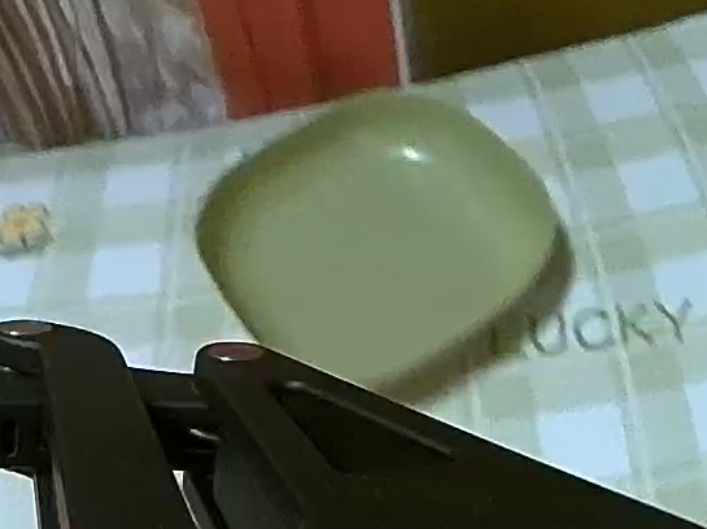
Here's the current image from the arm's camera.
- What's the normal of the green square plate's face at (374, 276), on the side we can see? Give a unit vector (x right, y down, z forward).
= x=-0.07, y=-0.59, z=-0.81
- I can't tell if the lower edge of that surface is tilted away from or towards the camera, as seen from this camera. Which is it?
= Towards
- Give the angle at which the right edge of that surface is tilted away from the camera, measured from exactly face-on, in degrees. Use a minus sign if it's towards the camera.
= -4
